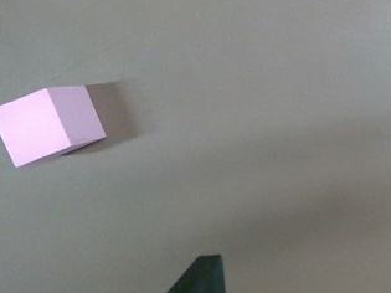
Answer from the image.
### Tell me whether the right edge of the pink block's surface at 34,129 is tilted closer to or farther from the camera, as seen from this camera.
closer

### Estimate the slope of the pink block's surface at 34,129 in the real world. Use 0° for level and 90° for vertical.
1 deg

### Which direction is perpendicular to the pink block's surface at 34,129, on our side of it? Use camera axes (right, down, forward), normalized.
(-0.36, 0.14, -0.92)

